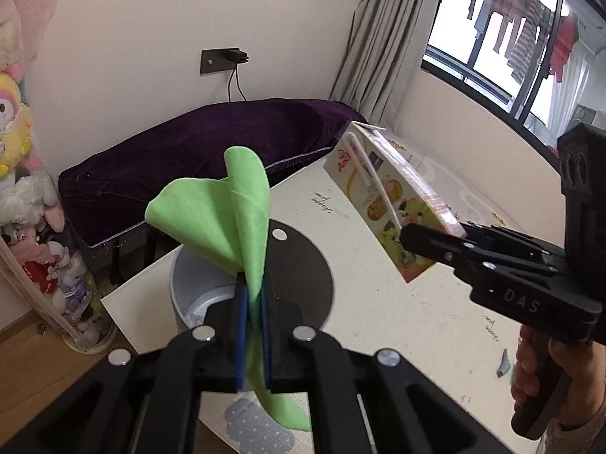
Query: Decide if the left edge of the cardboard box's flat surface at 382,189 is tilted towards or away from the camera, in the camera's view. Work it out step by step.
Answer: Normal (right, down, forward): (-0.66, 0.07, -0.74)
Result: away from the camera
